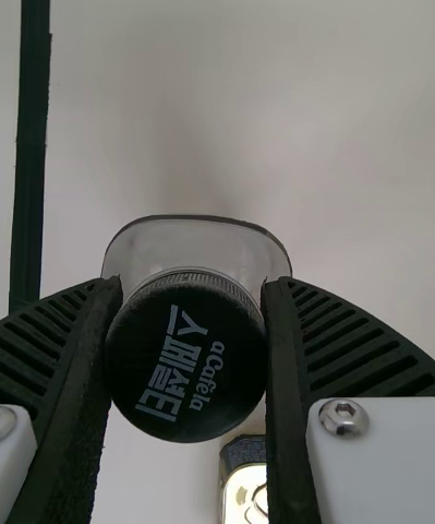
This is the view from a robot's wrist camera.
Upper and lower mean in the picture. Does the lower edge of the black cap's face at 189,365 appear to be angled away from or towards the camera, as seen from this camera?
Away
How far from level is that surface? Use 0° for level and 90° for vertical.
7°
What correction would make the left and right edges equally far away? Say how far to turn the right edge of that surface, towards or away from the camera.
Turn it 4° away from the camera
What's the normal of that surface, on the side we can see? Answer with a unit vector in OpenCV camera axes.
(0.00, 0.15, -0.99)
